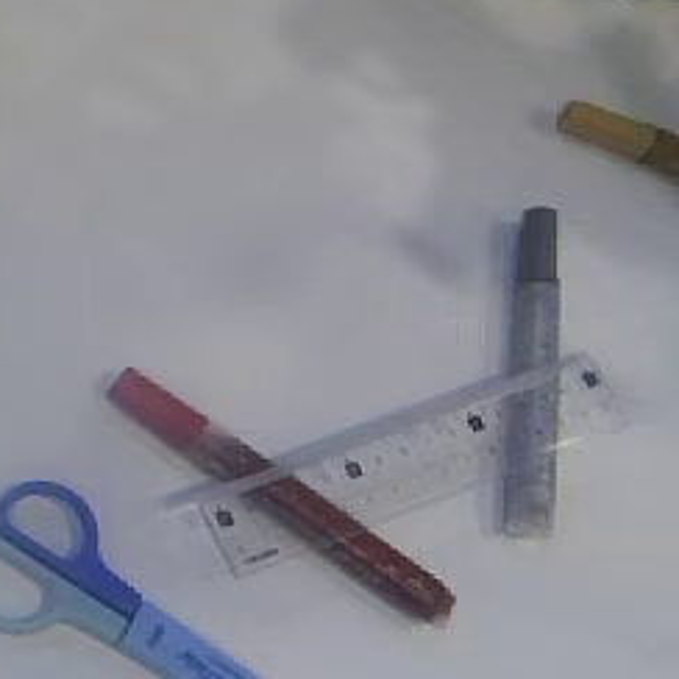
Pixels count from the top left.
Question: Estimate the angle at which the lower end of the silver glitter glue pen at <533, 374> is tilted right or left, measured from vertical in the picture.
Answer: 2 degrees left

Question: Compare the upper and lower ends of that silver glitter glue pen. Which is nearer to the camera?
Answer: The lower end

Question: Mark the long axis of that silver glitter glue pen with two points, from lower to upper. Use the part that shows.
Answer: <528, 538> and <539, 207>

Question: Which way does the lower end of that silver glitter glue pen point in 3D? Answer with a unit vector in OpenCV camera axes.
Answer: [-0.07, 0.86, -0.51]

